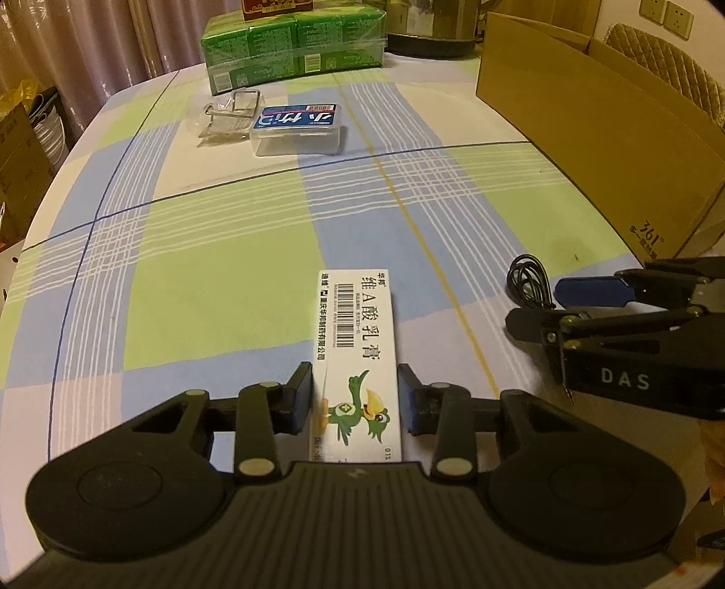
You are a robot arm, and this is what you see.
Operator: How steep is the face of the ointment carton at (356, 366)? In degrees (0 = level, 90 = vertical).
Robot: 1°
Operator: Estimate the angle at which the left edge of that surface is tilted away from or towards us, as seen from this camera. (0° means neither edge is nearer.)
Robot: Away by 1°
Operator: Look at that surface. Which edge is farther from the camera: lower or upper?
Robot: Upper
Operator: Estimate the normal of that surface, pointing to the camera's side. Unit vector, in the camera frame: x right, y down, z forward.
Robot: x=0.00, y=-0.53, z=-0.85
